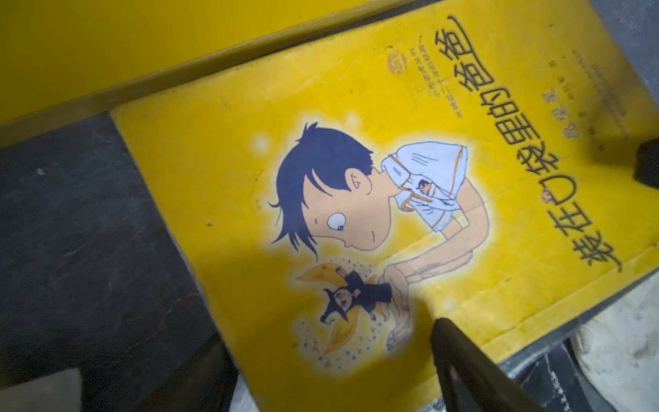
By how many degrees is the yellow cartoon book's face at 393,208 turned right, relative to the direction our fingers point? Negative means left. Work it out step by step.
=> Normal (right, down, forward): (0.12, -0.18, -0.98)
Fingers: (0.00, -0.46, 0.89)
Result: 9
